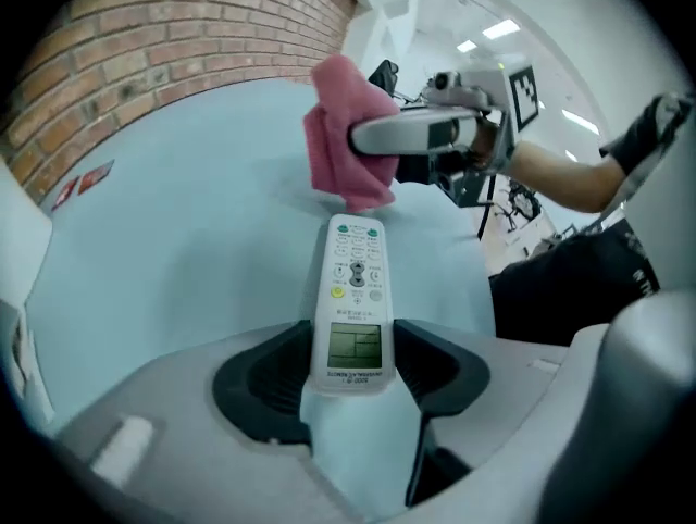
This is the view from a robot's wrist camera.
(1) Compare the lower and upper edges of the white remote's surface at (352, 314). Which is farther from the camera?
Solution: upper
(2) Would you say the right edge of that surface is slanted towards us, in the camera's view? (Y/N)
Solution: N
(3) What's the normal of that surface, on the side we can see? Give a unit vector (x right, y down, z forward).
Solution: (0.13, -0.45, -0.89)
